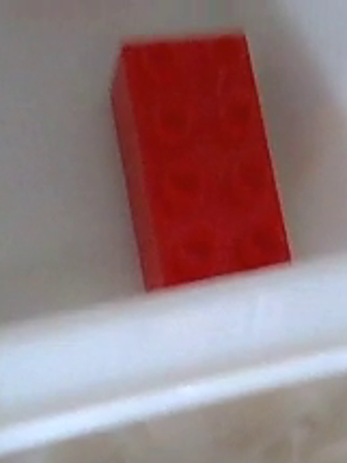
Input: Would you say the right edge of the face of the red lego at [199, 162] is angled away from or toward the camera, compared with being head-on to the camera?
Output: Away.
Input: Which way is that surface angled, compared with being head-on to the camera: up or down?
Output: Up.
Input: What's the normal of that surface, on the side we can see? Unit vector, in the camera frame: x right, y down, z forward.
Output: x=0.16, y=-0.43, z=-0.89
